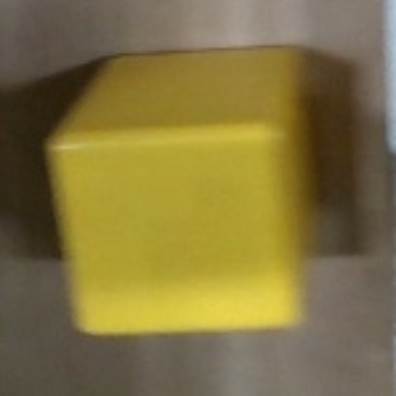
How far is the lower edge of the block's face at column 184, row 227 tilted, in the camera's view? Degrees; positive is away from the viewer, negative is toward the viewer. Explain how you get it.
Normal (right, down, forward): [-0.19, 0.49, -0.85]
Result: 32
